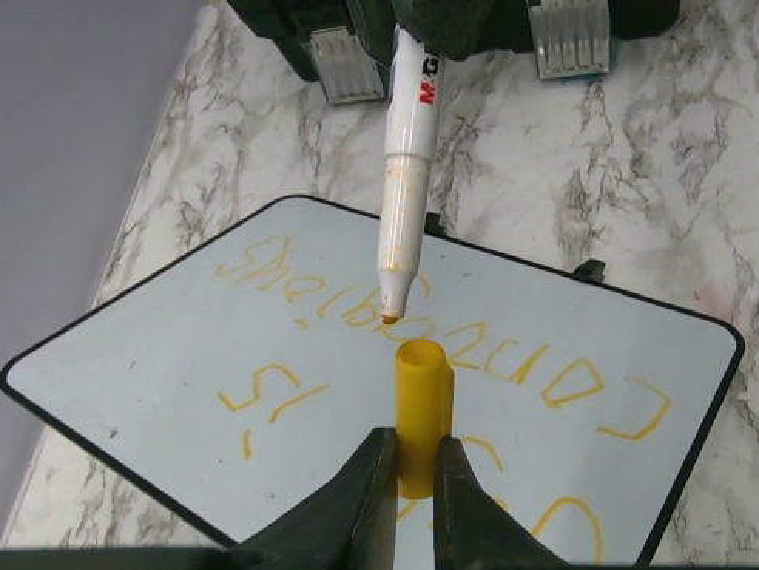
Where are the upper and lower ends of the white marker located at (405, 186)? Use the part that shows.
(422, 31) and (391, 324)
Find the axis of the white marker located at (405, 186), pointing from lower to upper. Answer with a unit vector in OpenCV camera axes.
(0.11, -0.99, -0.04)
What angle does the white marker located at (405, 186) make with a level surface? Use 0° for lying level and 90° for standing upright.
27°
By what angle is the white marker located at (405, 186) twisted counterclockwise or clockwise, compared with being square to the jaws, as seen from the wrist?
9° clockwise
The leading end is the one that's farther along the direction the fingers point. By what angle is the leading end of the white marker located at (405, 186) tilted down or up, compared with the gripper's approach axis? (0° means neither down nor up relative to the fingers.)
50° up
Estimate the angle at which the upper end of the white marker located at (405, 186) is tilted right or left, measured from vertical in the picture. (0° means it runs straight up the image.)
6° right
